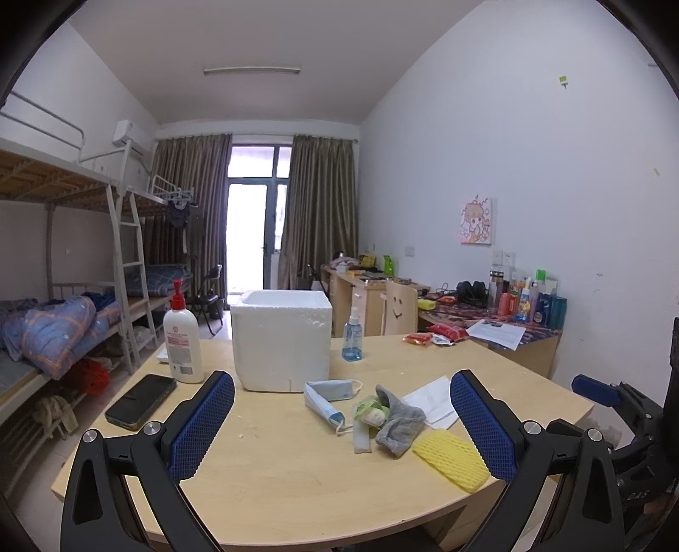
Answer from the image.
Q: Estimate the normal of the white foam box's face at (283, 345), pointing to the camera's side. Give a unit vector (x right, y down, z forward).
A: x=0.16, y=0.10, z=-0.98
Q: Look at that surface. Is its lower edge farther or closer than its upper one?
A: Farther.
